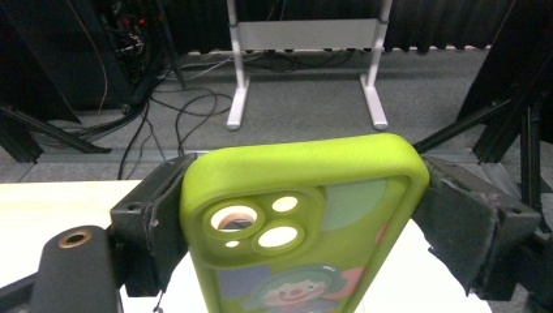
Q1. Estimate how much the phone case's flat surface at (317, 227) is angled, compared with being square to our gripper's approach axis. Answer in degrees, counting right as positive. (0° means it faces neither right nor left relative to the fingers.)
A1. 11

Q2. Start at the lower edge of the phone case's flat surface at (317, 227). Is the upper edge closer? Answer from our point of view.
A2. Yes

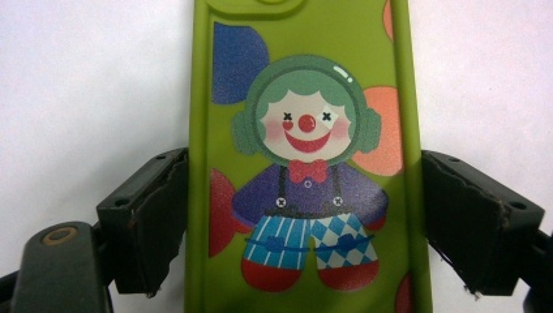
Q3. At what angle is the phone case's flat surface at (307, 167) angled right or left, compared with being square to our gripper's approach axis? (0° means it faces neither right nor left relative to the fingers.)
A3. 0°

